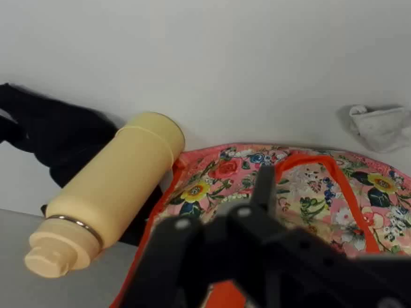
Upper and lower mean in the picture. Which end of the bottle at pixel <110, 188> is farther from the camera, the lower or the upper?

upper

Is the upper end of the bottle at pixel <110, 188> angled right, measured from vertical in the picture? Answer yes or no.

yes

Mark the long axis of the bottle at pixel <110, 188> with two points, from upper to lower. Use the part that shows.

<167, 116> and <40, 276>

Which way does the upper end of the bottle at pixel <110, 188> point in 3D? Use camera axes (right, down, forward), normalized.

(0.37, -0.67, 0.64)

